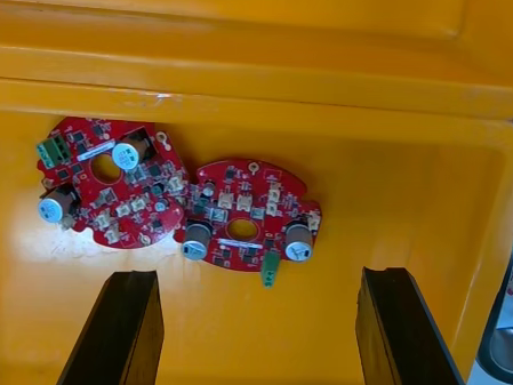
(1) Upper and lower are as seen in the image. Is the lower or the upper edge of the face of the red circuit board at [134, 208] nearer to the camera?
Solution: the upper edge
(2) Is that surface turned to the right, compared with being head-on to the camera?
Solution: nope
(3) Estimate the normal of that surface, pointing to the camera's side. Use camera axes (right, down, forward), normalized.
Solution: (-0.10, 0.61, -0.79)
